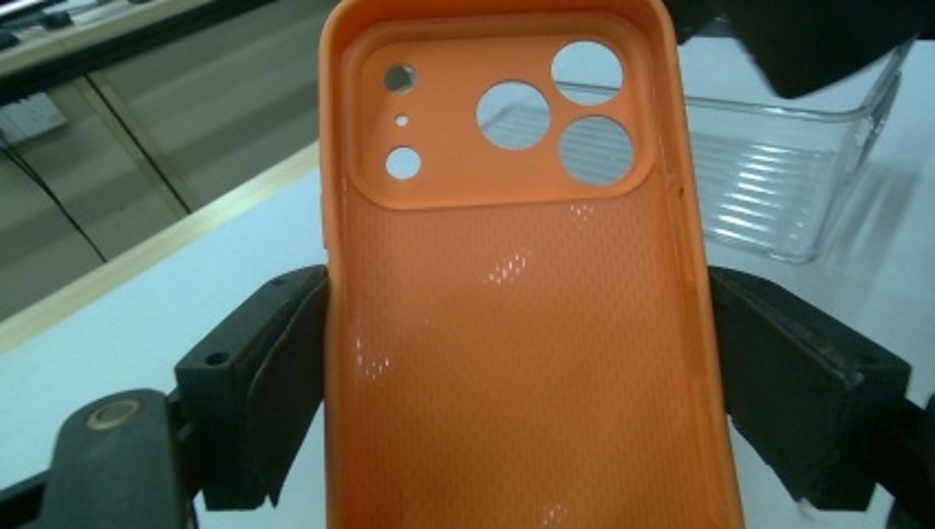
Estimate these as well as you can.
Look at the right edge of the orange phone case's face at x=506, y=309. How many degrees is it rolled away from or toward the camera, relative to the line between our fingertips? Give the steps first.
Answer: Normal (right, down, forward): [0.00, -0.16, -0.99]
Line between the fingertips: [1.00, 0.01, 0.00]
Result: 0°
